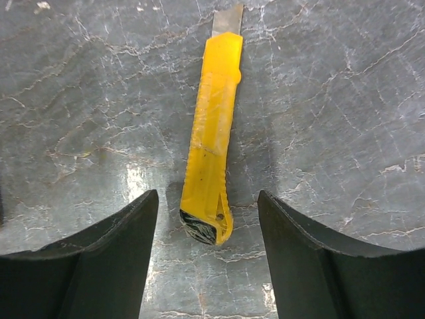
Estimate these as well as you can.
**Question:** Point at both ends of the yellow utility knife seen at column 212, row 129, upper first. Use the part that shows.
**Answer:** column 228, row 3 and column 198, row 243

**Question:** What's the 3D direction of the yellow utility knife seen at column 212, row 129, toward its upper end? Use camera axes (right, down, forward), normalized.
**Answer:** x=0.12, y=-0.99, z=0.05

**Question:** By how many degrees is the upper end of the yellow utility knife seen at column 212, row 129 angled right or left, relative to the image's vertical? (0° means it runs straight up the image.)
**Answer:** right by 7°

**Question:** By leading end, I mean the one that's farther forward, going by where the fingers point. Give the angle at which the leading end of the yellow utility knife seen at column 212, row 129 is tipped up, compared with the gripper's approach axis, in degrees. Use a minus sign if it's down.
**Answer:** 38

